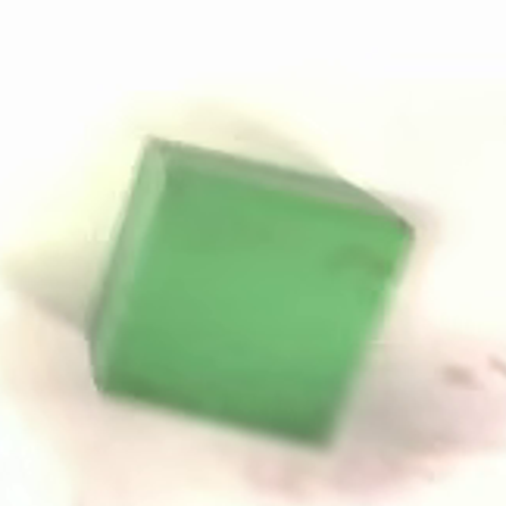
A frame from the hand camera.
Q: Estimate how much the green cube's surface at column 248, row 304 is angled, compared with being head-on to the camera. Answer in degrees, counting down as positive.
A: 16
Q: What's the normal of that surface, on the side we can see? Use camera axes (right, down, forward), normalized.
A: (0.13, 0.24, -0.96)
